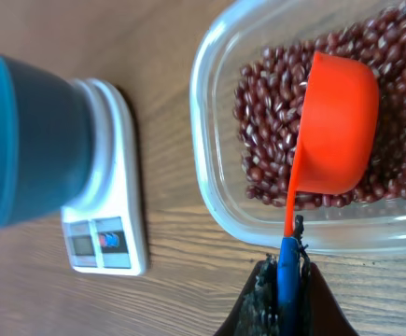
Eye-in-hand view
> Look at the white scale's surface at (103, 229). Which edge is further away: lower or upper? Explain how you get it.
Normal (right, down, forward): x=-0.75, y=0.10, z=-0.65
Result: lower
